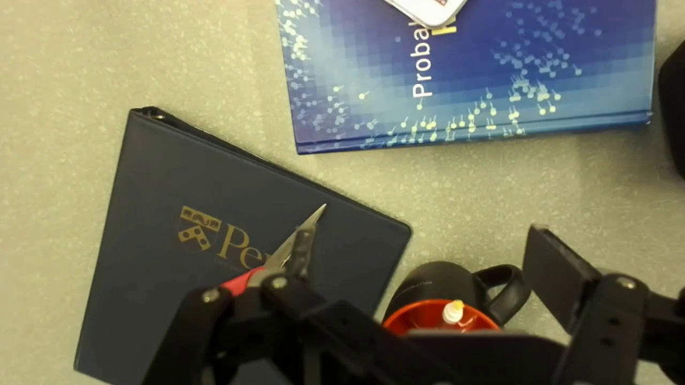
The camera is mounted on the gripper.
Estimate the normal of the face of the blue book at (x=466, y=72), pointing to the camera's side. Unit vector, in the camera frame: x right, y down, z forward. (-0.22, 0.22, -0.95)
